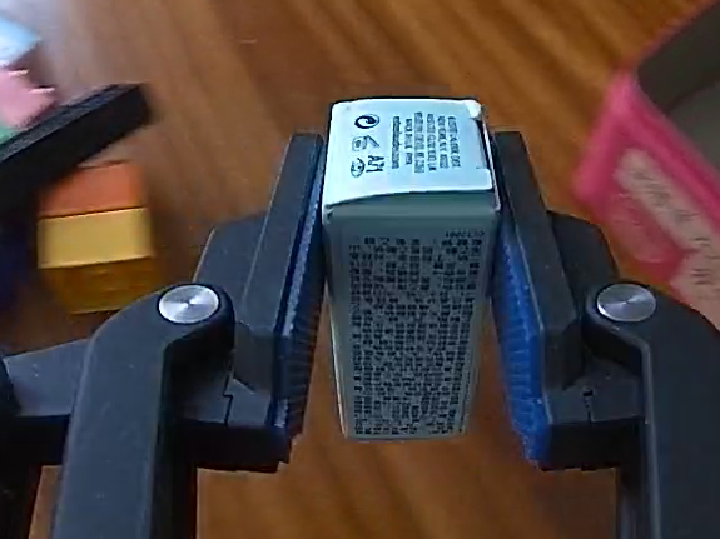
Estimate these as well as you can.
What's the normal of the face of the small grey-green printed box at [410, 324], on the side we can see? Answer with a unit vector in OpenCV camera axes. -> x=-0.01, y=0.74, z=-0.67
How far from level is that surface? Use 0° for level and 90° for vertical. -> 77°
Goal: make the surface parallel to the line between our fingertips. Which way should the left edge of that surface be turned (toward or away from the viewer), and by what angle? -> turn it away from the viewer by 1°
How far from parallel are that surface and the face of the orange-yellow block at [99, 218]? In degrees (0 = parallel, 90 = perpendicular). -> 76°
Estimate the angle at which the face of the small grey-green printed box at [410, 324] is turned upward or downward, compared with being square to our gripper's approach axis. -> down by 9°
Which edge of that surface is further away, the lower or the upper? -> lower
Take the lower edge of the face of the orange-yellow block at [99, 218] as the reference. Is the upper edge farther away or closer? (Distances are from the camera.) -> farther away
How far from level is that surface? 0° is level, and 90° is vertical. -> 1°
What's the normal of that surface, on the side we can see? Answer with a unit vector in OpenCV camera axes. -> x=0.03, y=-0.48, z=-0.88
